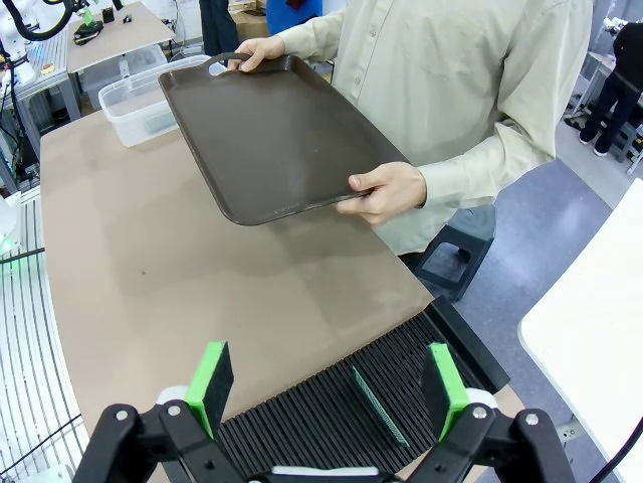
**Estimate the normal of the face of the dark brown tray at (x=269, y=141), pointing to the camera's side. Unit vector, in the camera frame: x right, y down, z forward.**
x=0.21, y=-0.59, z=-0.78

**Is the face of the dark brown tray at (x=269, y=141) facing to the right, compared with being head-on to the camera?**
yes

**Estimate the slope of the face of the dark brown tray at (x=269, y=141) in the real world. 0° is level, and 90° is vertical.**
7 degrees

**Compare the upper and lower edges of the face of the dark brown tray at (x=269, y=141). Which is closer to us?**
lower

